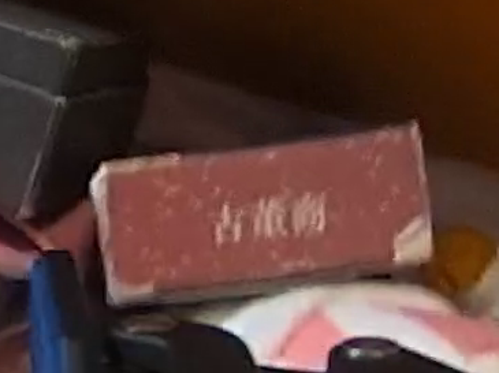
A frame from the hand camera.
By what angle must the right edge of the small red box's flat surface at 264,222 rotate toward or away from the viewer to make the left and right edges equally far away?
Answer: turn it toward the viewer by 5°
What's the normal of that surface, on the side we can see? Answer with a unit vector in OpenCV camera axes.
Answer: [0.07, -0.01, -1.00]
